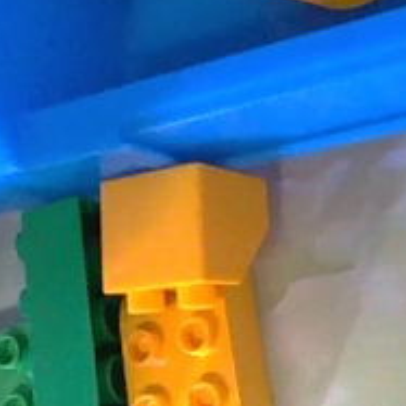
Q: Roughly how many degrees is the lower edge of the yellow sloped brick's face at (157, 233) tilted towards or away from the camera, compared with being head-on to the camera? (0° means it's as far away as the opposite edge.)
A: towards the camera by 5 deg
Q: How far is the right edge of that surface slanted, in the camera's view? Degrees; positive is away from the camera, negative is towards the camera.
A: -37
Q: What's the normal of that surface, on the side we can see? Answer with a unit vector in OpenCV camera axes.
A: [-0.55, -0.10, -0.83]
